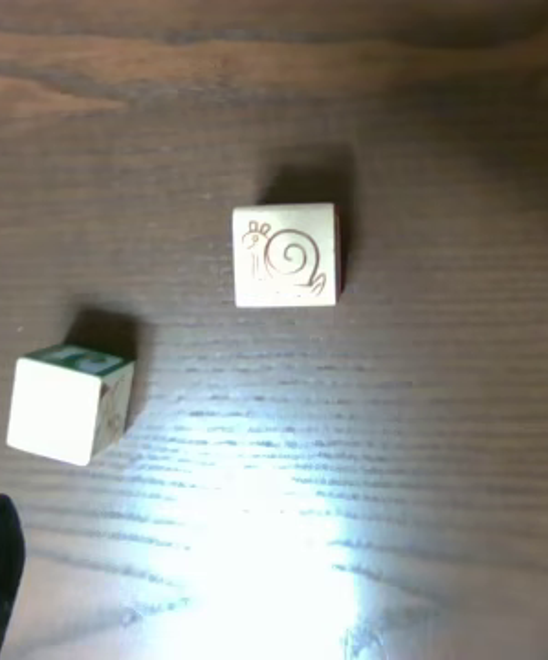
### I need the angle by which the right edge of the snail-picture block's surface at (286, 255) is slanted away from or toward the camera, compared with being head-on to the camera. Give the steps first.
Normal (right, down, forward): x=-0.16, y=0.15, z=-0.98
Result: toward by 8°

